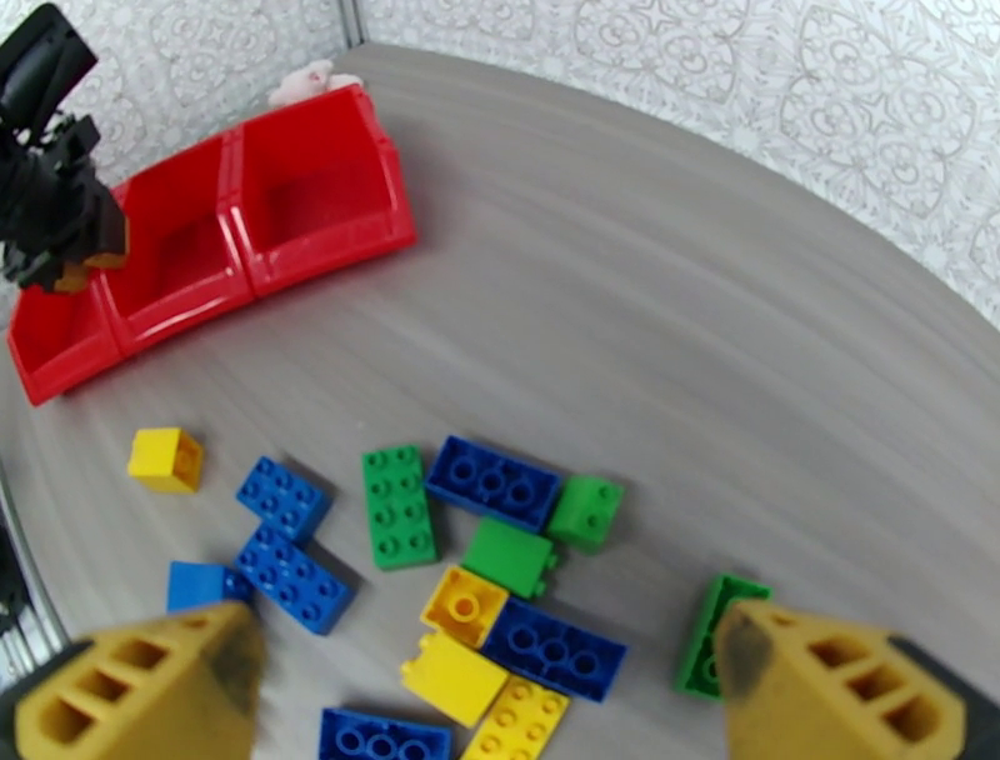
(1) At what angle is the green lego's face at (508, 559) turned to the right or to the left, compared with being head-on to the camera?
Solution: 2° left
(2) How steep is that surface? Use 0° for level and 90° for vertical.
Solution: 0°
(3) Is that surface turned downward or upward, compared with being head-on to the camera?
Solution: Up
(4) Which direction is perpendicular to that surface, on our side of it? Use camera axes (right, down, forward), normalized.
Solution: (-0.04, -0.53, -0.85)
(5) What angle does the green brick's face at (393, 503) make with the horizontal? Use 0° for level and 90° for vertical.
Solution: 1°
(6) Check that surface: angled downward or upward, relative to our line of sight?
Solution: Up
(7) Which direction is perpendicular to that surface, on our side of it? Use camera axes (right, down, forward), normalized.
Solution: (-0.03, -0.53, -0.85)
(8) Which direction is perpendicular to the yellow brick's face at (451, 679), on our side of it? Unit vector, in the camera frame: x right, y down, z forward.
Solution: (-0.06, -0.52, -0.85)
